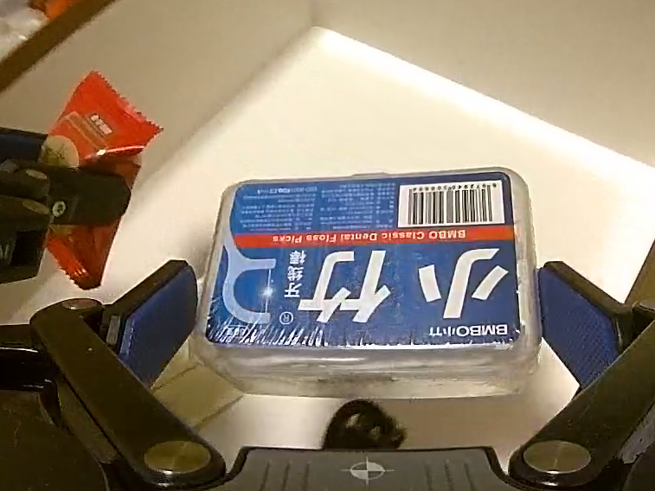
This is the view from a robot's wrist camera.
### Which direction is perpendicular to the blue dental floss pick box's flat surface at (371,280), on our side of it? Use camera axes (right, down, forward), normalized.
x=-0.21, y=-0.47, z=-0.86

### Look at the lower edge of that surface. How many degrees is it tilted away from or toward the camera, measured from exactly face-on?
25 degrees toward the camera.

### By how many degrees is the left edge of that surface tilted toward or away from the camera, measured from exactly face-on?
10 degrees away from the camera.

